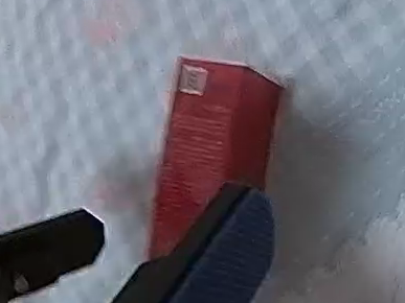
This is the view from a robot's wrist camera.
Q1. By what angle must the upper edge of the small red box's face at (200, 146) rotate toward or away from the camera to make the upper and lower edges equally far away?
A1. turn it toward the camera by 10 deg

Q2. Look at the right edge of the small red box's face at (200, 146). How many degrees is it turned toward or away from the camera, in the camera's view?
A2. toward by 33 deg

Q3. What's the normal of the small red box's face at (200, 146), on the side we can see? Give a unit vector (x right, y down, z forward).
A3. (-0.54, -0.14, -0.83)

